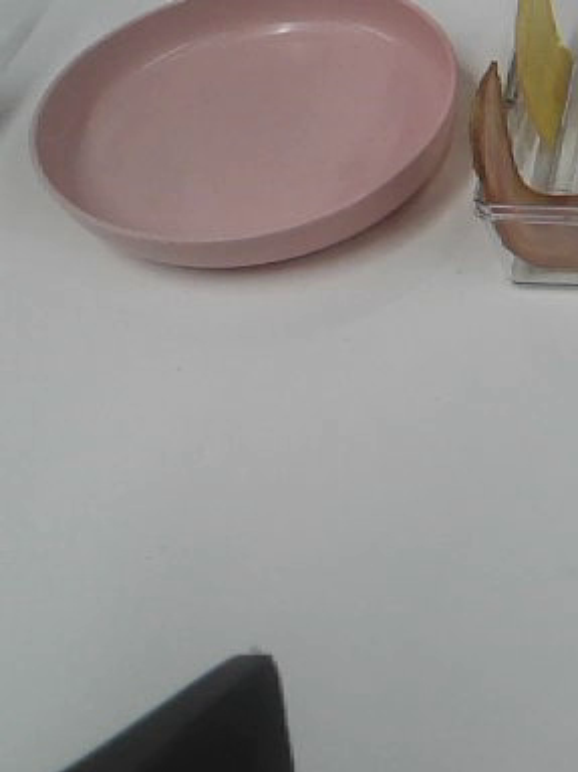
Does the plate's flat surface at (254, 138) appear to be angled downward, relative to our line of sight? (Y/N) N
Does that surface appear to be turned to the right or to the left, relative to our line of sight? left
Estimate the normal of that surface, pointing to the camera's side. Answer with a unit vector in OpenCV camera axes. [-0.28, -0.62, -0.73]
